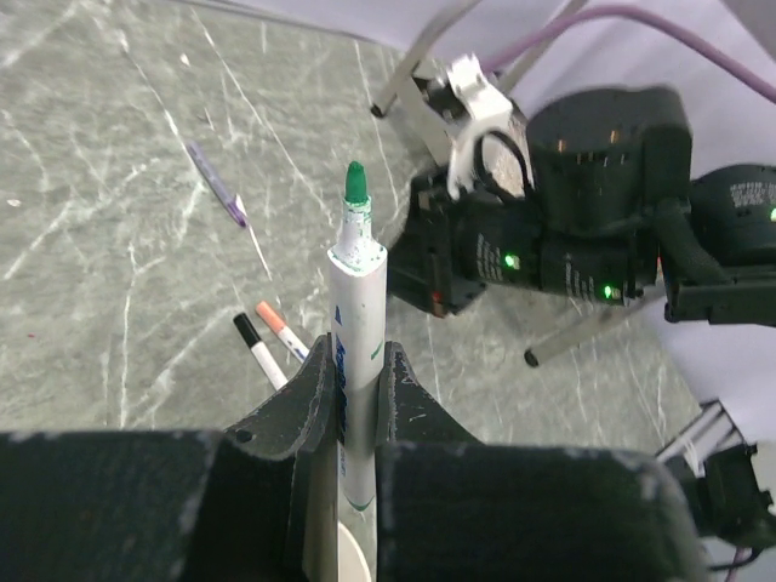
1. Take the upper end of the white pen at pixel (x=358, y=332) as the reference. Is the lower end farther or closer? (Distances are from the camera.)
Farther.
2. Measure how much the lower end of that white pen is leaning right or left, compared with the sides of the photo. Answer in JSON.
{"direction": "none", "degrees": 0}
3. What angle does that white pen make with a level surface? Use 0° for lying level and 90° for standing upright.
53 deg.
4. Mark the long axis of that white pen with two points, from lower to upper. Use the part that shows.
(x=357, y=509) and (x=359, y=163)
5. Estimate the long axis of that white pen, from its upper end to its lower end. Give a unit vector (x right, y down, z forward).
x=-0.04, y=0.85, z=0.52
